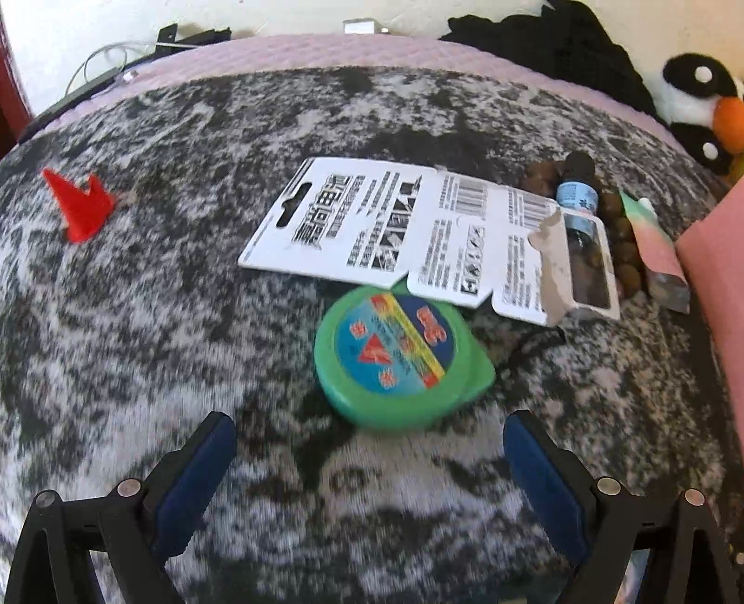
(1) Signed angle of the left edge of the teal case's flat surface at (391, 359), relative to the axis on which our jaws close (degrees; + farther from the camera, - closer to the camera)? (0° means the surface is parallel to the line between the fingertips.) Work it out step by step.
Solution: Normal (right, down, forward): x=0.05, y=-0.49, z=-0.87
Line between the fingertips: x=1.00, y=0.01, z=0.03
Result: -1
